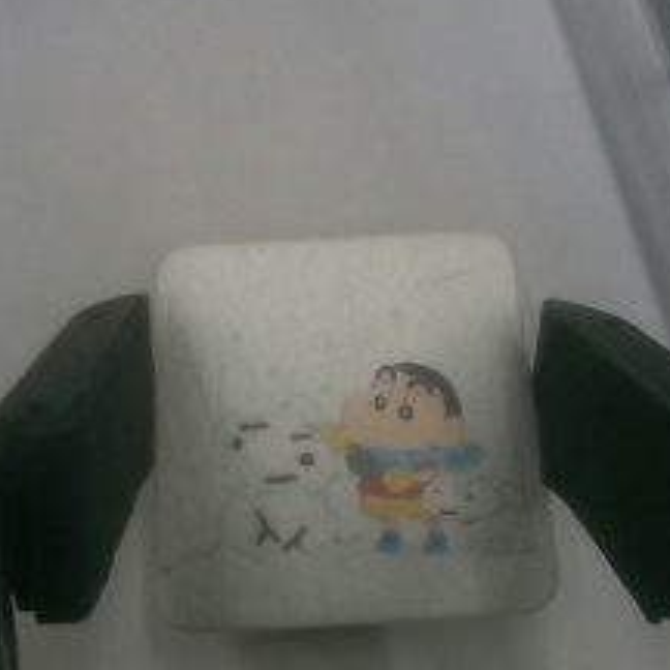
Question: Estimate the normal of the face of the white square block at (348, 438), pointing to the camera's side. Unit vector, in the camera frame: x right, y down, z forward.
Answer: (0.08, -0.19, -0.98)

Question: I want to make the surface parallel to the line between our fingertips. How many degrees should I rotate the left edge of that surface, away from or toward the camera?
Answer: 0°

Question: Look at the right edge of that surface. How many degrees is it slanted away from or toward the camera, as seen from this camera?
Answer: 6° away from the camera

